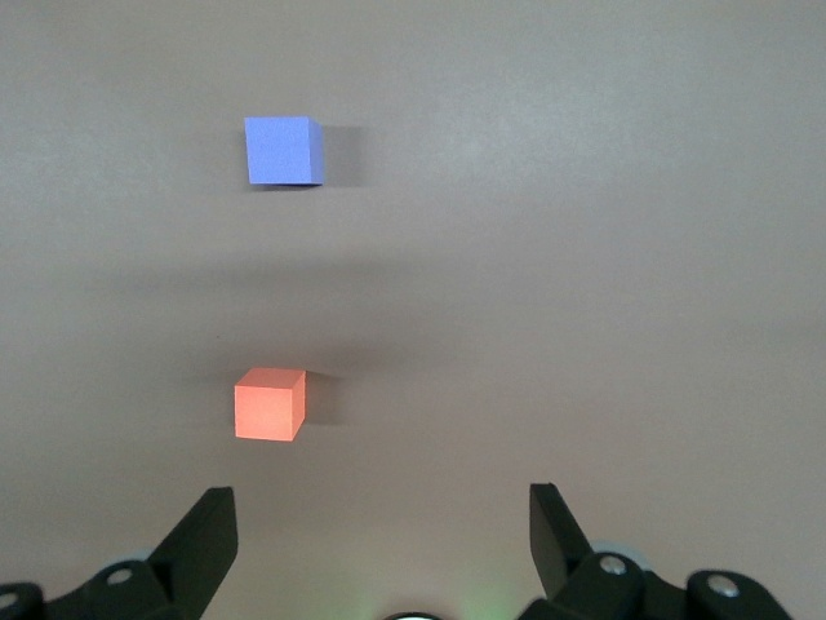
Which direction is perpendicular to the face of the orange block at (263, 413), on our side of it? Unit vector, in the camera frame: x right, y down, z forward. [-0.02, 0.17, -0.98]
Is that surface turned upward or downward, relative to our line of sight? Down.
